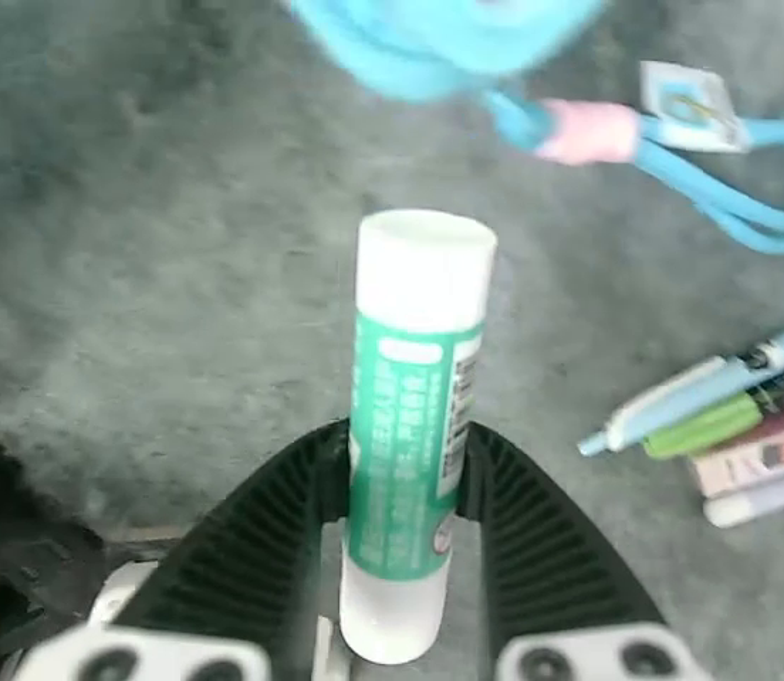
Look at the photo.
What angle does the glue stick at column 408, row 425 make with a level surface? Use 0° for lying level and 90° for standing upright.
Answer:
6 degrees
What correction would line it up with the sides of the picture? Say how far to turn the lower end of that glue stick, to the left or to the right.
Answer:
turn it 5 degrees right
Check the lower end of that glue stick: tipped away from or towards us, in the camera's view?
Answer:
away
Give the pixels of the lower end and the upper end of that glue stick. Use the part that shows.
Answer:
column 388, row 664 and column 426, row 210
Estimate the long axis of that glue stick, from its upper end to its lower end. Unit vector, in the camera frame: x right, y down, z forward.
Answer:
x=-0.06, y=0.90, z=0.43
